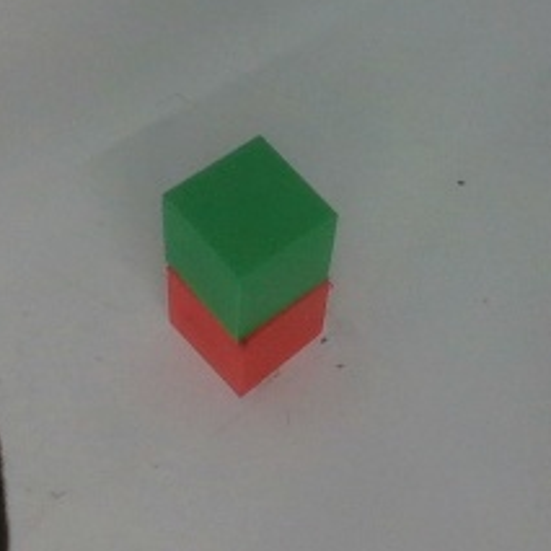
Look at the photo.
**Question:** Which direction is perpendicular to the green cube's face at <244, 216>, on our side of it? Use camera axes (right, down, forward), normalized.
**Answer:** x=0.06, y=-0.48, z=-0.87

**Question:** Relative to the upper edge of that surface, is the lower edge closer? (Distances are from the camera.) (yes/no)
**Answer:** yes

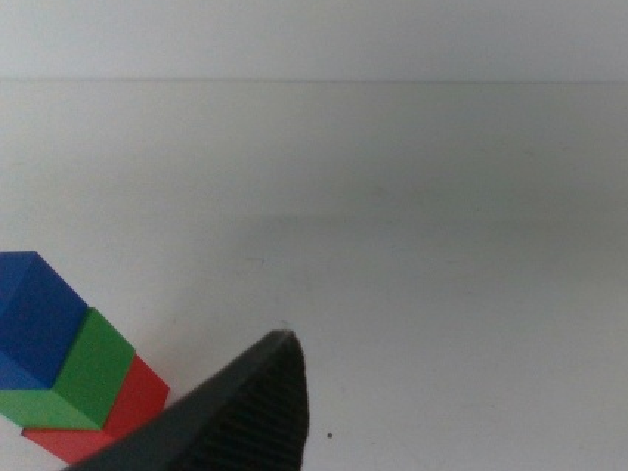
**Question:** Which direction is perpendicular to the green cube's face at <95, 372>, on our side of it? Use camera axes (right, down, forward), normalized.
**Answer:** x=0.92, y=0.02, z=-0.39

